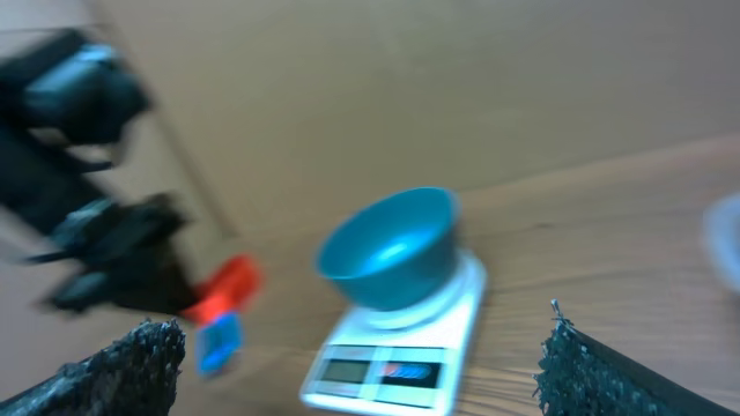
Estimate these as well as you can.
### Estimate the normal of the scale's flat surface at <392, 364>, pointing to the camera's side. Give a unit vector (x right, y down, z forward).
[-0.48, -0.78, -0.41]

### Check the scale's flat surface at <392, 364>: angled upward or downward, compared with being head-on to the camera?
upward

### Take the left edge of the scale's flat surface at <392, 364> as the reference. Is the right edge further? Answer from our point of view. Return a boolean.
false

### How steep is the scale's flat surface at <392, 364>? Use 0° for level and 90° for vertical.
6°

